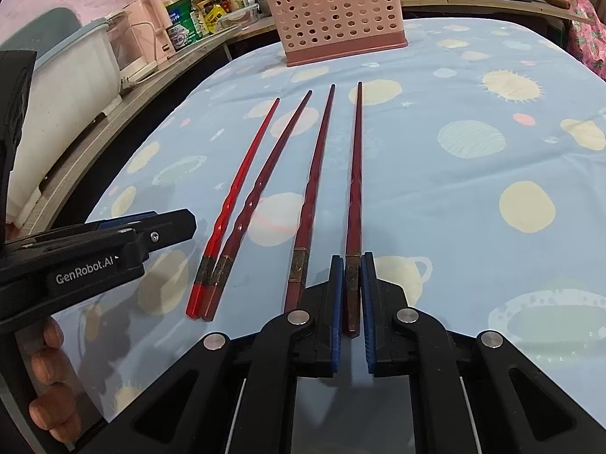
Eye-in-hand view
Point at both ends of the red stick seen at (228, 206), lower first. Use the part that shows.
(191, 318) and (279, 98)
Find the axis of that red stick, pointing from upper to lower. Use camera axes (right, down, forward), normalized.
(-0.14, 0.80, -0.59)
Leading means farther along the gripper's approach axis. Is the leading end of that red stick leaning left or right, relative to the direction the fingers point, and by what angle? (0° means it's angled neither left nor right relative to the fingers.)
1° right.
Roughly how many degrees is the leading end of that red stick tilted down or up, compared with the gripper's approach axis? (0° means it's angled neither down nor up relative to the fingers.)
32° up.
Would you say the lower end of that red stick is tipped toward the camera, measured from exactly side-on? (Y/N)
Y
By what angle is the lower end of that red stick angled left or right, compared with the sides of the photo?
22° left.
